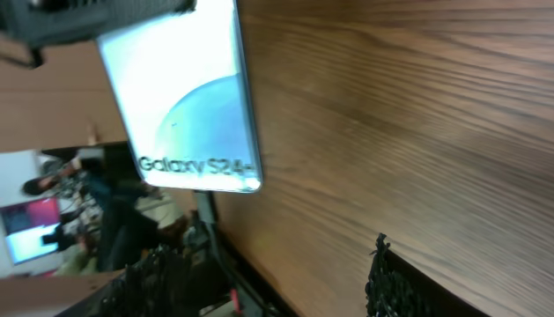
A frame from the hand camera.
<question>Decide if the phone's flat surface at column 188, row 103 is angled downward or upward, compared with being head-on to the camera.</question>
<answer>Down.</answer>
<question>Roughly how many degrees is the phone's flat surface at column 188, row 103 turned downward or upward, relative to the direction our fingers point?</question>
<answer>1° down.</answer>
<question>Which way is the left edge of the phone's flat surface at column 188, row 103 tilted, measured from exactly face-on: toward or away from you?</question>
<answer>Away.</answer>
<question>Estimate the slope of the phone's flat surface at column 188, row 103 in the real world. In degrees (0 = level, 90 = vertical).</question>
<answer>33°.</answer>
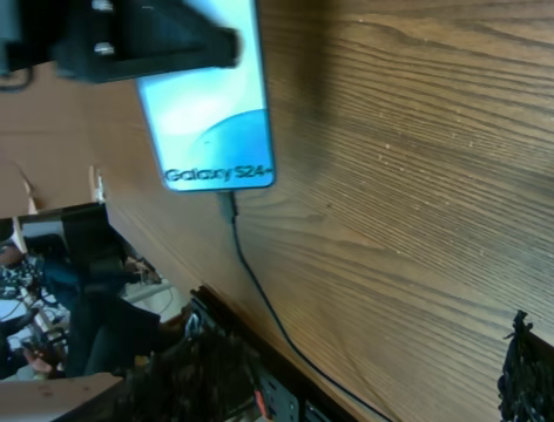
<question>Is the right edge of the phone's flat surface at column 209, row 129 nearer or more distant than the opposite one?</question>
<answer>Nearer.</answer>
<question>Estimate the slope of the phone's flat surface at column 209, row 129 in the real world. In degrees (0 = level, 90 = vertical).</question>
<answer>45°.</answer>
